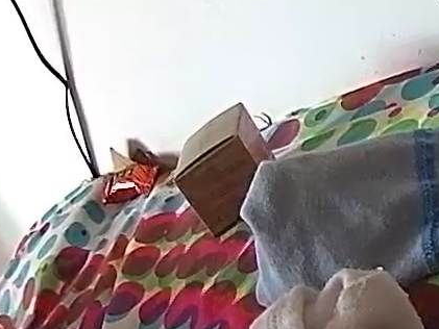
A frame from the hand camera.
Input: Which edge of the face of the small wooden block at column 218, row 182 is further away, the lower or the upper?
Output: lower
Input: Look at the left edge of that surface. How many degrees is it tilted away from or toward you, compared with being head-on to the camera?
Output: 3° away
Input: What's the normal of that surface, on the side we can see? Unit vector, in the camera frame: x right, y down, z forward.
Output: x=-0.06, y=0.42, z=-0.91
